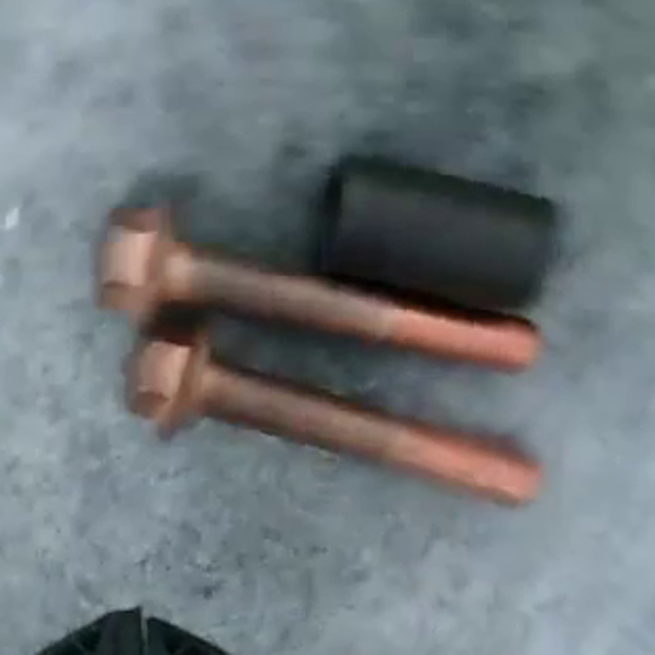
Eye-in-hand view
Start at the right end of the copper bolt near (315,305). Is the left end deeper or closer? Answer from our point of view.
closer

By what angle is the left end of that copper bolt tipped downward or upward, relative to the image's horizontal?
13° up

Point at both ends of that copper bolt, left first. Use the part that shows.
(101,256) and (537,356)

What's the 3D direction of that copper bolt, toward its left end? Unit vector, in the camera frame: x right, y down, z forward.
[-0.92, -0.21, -0.34]

